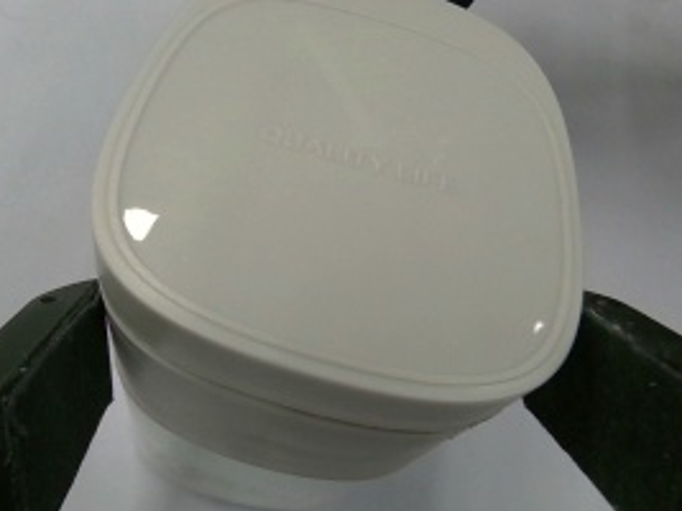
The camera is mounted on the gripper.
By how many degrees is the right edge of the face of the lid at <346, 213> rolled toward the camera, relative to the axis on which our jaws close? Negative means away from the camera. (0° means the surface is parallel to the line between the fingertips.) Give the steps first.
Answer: Normal (right, down, forward): [0.23, -0.47, -0.85]
Line between the fingertips: [0.99, 0.01, 0.14]
Result: -6
